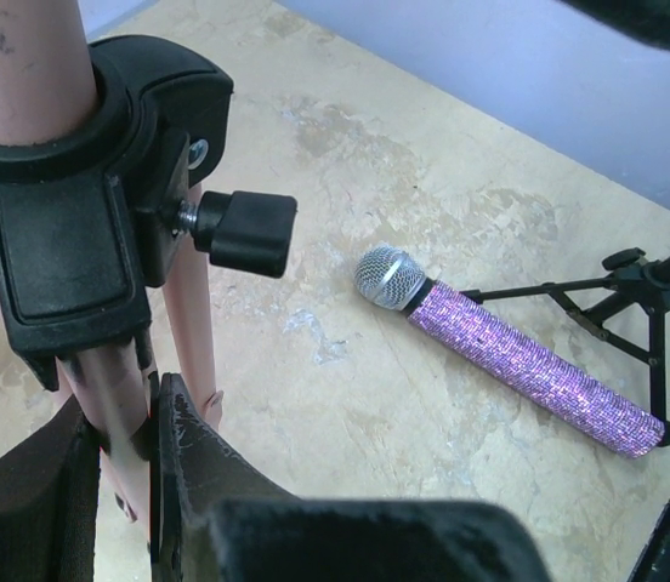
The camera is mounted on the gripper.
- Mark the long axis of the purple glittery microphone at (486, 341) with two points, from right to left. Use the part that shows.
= (651, 449) and (361, 258)
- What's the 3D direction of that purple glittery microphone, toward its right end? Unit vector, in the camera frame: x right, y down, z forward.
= (0.81, 0.58, -0.03)
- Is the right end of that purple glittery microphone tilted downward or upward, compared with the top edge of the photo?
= Down
